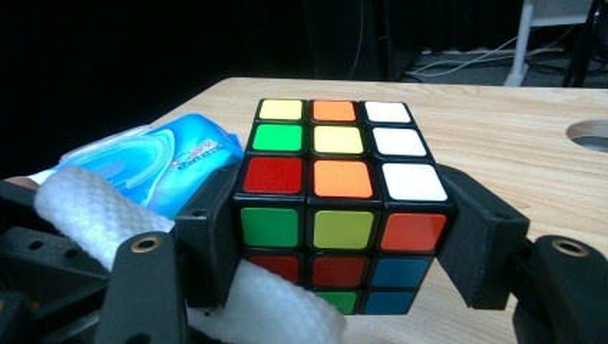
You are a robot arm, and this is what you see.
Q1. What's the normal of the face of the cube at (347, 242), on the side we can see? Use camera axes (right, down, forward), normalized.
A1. [0.00, 0.54, -0.84]

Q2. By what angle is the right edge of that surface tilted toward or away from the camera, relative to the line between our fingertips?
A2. 0°

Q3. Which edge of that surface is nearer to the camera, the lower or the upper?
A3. upper

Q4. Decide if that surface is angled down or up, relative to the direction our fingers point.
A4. down

